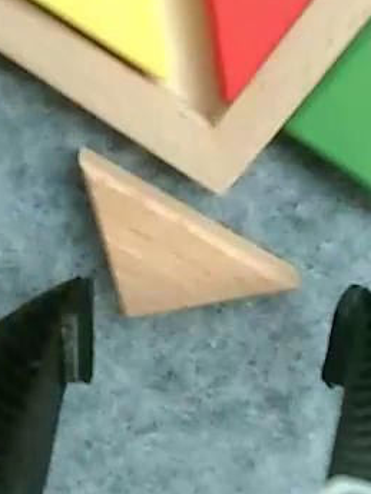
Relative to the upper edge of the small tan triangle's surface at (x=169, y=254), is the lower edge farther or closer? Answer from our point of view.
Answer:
farther
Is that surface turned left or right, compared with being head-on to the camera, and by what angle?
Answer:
0°
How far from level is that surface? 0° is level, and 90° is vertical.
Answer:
2°
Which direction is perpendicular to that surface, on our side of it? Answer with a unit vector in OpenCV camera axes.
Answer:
[0.03, 0.46, -0.89]
